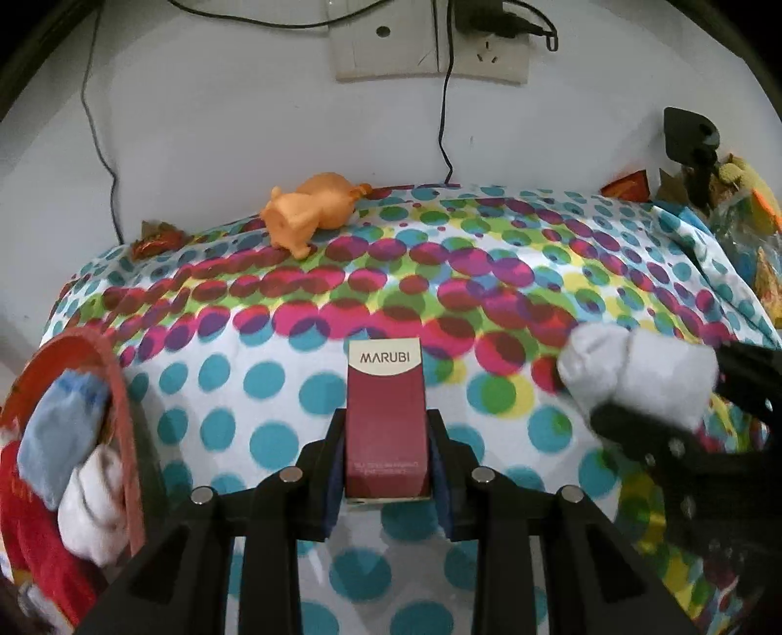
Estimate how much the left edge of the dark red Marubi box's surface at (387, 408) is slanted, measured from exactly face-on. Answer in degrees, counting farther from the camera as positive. 2
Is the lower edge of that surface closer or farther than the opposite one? Closer
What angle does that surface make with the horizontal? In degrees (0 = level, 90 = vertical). 5 deg
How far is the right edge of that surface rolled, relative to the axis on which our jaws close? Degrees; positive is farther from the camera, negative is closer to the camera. -3
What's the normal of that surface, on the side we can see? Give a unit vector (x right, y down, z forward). (-0.02, -0.59, -0.81)
